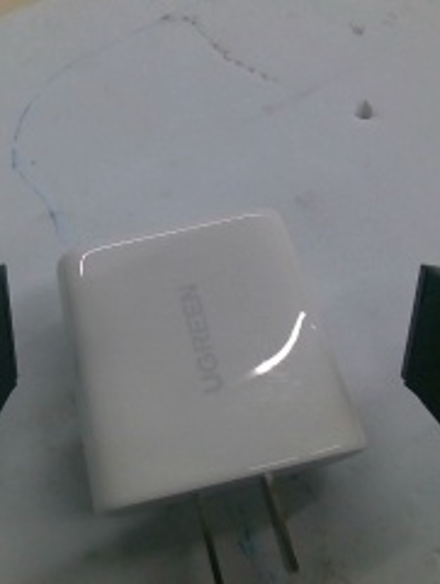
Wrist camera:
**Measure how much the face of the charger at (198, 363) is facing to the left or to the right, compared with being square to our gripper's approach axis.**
left by 2 deg

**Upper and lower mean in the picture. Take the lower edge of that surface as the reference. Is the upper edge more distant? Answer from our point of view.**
yes

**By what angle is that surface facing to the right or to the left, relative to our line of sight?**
right by 2 deg

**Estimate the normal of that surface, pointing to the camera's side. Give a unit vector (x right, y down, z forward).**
(0.07, -0.40, -0.91)

